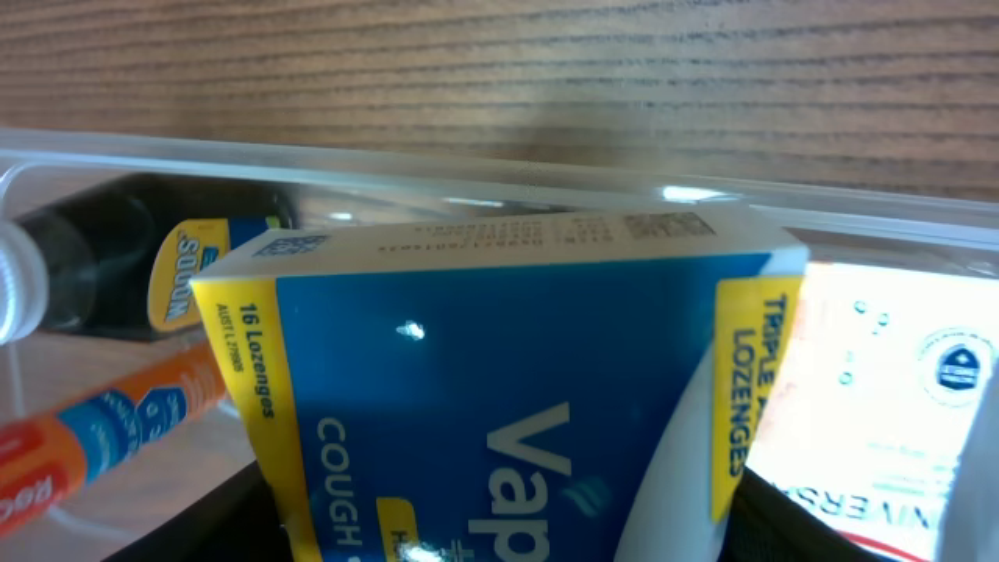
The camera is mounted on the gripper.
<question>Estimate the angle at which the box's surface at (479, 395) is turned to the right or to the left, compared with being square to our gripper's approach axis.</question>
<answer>4° to the left.</answer>
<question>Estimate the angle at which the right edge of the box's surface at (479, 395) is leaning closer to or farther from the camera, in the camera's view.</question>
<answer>6° closer to the camera.</answer>
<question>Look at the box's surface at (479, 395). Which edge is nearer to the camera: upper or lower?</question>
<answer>The upper edge.</answer>
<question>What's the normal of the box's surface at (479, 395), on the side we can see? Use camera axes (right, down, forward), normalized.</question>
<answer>x=-0.06, y=0.31, z=-0.95</answer>
